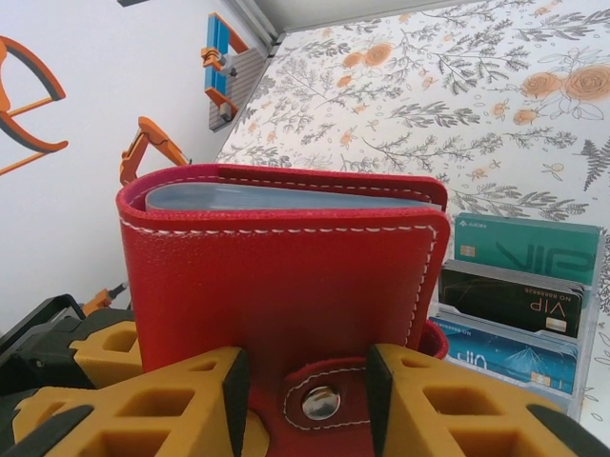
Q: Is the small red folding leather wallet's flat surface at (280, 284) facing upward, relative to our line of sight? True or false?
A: false
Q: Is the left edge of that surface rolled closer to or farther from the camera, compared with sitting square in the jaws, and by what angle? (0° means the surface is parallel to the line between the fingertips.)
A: 2° closer to the camera
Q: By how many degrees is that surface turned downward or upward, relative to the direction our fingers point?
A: 2° downward
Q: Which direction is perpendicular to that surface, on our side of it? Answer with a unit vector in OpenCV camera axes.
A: x=0.04, y=0.48, z=-0.88
